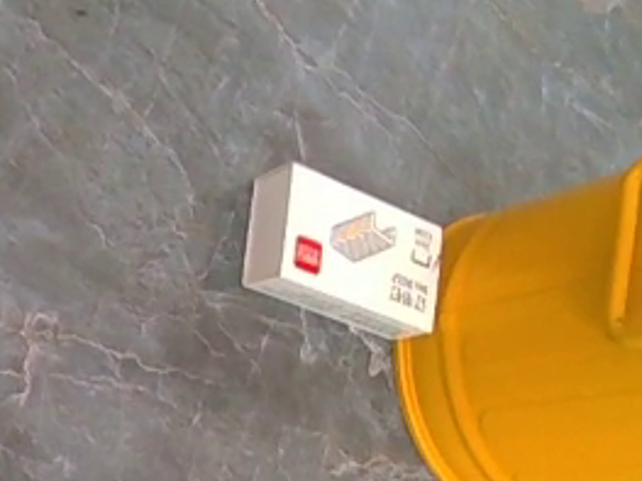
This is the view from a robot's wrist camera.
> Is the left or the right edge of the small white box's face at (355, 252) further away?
right
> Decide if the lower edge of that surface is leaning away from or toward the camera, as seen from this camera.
toward
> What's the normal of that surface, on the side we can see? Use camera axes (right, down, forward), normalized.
[0.69, -0.21, -0.69]
